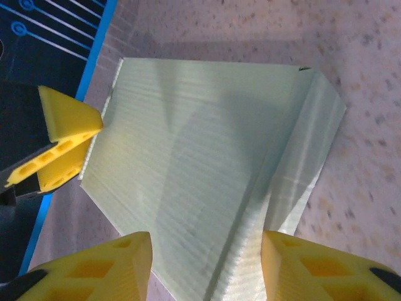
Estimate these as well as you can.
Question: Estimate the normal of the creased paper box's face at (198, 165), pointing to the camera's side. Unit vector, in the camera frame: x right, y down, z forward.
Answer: (-0.65, -0.22, -0.73)

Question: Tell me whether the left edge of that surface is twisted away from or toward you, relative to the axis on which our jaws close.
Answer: away

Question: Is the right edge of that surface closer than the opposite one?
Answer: yes

